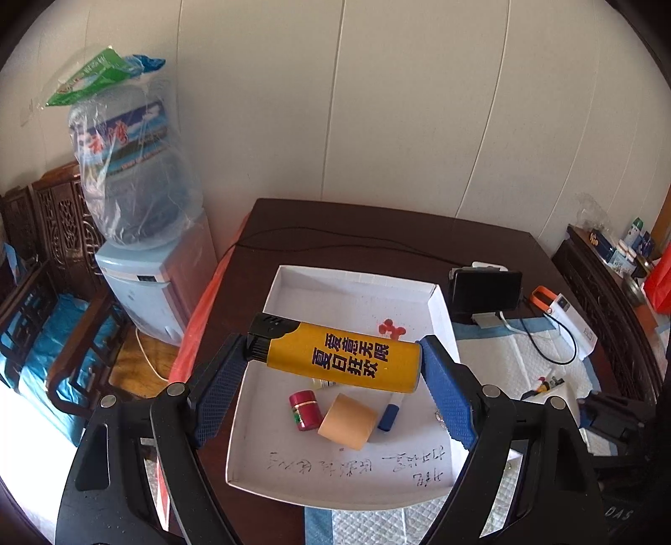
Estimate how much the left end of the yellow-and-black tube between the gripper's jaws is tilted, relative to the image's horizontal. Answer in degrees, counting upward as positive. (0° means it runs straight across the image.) 12
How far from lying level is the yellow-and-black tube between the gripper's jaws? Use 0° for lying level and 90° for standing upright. 4 degrees
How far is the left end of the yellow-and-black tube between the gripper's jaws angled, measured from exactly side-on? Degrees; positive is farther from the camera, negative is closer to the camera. 6
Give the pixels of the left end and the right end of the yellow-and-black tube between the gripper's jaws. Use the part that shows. (248, 335) and (420, 372)
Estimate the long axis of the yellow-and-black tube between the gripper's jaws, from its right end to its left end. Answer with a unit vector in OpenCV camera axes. [-0.97, -0.18, 0.15]
